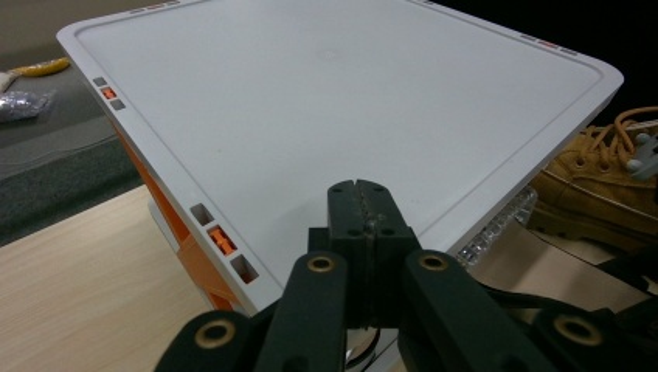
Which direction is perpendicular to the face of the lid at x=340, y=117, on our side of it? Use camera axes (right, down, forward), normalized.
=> (0.04, -0.69, -0.73)
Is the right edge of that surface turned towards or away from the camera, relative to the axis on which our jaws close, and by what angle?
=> away from the camera by 2°
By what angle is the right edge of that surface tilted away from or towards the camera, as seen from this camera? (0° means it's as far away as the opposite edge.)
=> away from the camera by 6°
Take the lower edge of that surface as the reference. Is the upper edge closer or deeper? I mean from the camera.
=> deeper
